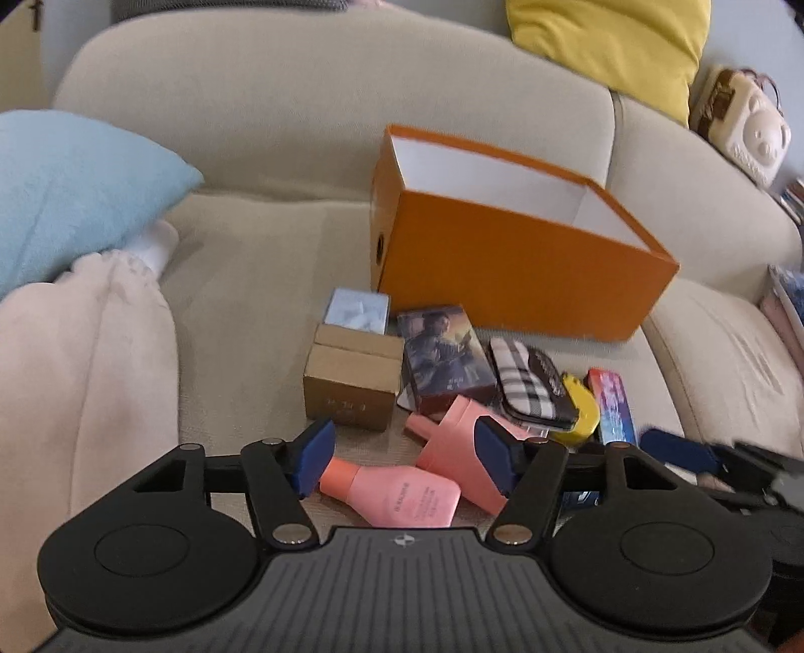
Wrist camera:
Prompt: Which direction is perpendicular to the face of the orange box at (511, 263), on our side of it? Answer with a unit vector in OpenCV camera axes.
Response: [0.06, 0.71, -0.70]

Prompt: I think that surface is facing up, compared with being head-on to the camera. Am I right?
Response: nope

